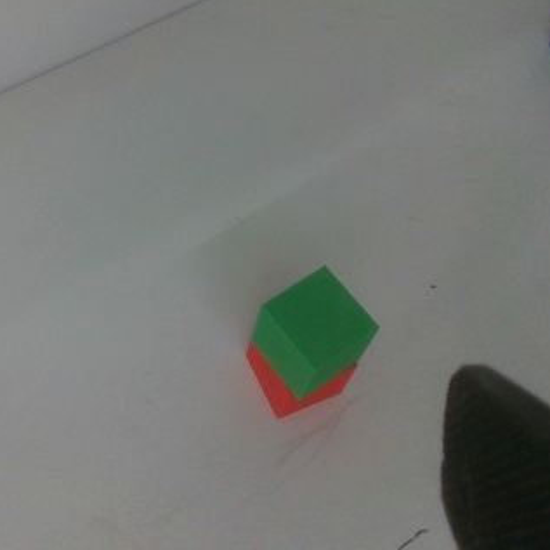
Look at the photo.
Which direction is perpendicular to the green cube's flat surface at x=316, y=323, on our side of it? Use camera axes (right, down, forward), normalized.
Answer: x=0.07, y=-0.41, z=-0.91
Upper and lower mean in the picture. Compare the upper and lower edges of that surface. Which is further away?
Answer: Upper.
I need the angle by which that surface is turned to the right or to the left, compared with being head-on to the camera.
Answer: 7 degrees right.
